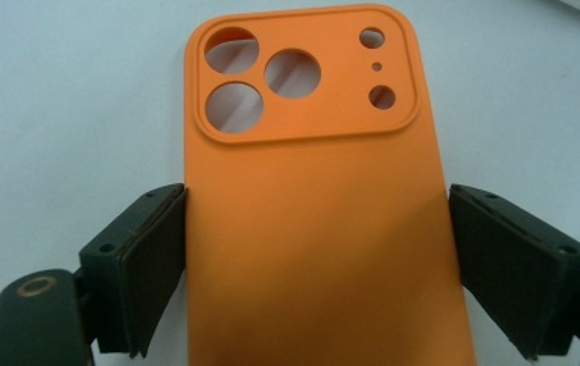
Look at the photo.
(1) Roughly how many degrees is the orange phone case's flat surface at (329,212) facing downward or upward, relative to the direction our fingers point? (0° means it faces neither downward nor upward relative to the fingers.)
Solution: 26 degrees up
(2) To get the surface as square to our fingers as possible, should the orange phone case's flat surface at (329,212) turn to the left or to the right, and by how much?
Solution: turn it 1 degree right
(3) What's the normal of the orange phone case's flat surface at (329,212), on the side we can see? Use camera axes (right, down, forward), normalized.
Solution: x=0.01, y=-0.15, z=-0.99
